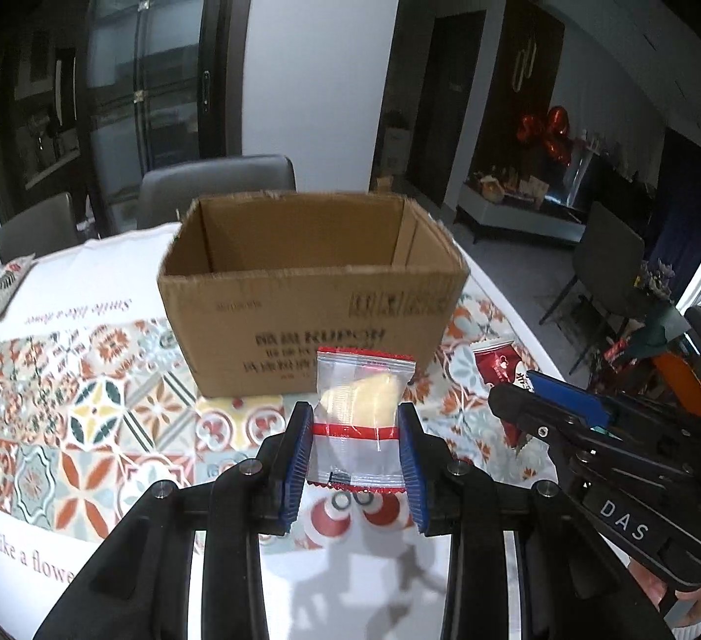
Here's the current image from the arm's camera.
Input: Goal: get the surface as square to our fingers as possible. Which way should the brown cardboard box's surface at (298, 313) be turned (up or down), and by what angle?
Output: turn it 33° up
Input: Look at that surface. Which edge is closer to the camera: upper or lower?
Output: the upper edge
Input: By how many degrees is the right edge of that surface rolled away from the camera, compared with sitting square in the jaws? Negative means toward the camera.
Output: 10
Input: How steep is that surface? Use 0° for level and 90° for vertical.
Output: 90°
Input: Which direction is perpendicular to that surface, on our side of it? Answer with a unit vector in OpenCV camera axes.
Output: (0.18, 0.71, -0.68)
